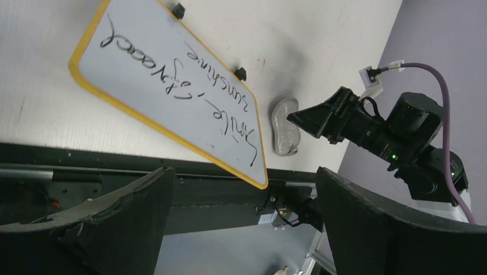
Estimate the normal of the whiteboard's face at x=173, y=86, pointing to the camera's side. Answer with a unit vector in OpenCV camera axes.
[0.80, -0.40, -0.45]
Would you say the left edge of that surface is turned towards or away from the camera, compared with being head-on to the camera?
Towards
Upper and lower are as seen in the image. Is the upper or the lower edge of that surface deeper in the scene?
Upper
